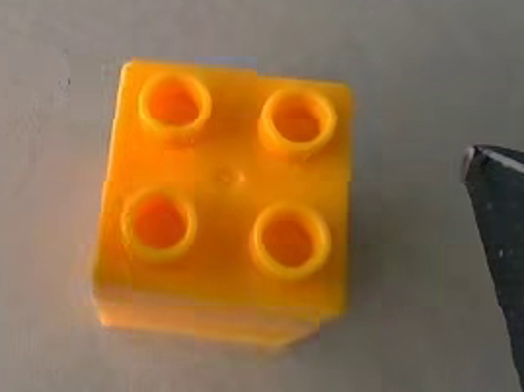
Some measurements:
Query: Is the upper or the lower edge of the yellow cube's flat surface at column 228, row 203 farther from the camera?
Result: the upper edge
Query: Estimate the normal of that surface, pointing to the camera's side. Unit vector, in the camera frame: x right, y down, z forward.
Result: [0.12, -0.34, -0.93]
